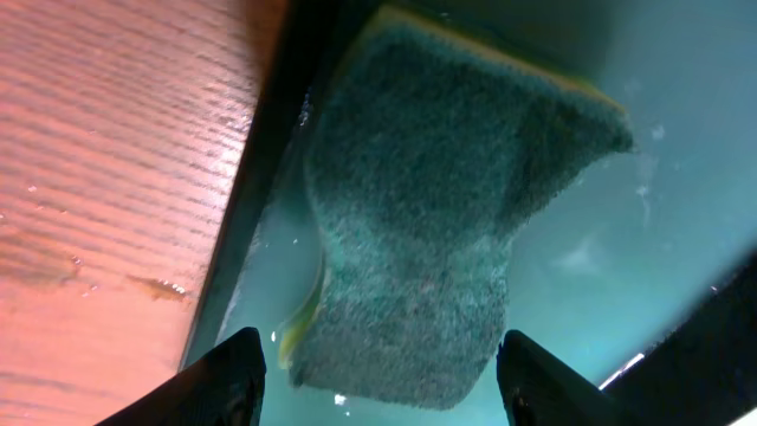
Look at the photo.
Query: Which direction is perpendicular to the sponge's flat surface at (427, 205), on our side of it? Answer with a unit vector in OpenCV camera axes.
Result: x=0.04, y=0.45, z=-0.89
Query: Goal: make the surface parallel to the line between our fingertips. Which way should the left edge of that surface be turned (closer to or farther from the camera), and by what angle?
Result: Turn it farther from the camera by 3°
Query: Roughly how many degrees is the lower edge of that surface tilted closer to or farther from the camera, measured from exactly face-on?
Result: Farther from the camera by 26°
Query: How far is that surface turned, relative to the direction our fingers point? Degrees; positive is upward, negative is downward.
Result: -1
